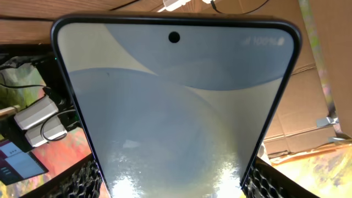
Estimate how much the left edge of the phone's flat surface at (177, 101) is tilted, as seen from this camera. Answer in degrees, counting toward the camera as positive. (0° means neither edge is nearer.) -2
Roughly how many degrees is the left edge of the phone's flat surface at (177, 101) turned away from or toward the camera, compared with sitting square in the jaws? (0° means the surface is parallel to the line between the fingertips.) away by 1°
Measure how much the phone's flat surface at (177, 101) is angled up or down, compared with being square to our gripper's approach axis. down by 5°
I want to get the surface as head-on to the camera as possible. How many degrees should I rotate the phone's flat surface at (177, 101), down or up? turn it up by 32°
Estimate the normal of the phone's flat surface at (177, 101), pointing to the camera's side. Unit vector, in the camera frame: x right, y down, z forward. x=-0.03, y=0.51, z=-0.86
